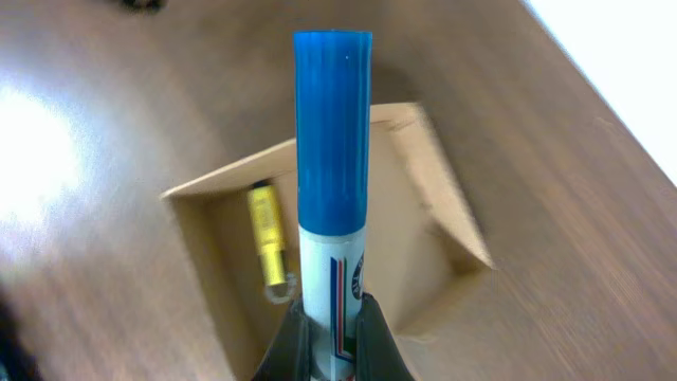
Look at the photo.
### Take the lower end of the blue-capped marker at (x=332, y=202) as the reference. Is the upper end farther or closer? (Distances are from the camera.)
Closer

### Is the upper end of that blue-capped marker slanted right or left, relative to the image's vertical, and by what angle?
Left by 1 deg

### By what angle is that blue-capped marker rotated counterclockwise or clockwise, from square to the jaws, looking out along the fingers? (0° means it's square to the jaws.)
Counterclockwise by 1 deg

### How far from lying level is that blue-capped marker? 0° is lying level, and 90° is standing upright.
24 deg

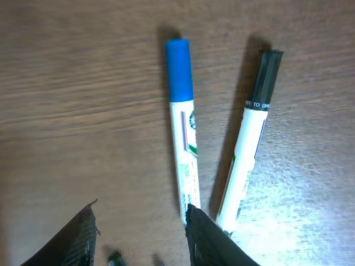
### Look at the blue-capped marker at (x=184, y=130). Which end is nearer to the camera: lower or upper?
Upper

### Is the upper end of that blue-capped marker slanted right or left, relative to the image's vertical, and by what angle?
Left by 5 deg

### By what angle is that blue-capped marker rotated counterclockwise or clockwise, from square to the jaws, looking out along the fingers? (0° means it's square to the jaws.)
Counterclockwise by 7 deg

